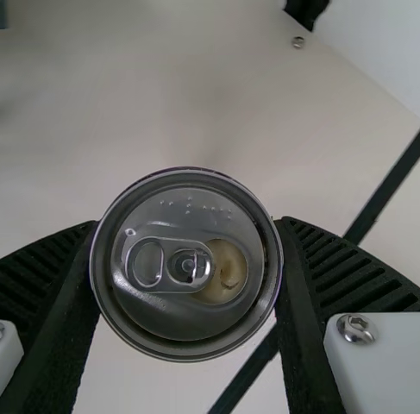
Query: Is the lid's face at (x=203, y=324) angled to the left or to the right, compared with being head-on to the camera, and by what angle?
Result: to the left by 1 deg
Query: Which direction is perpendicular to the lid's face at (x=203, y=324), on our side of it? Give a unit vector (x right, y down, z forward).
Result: (0.01, -0.14, -0.99)
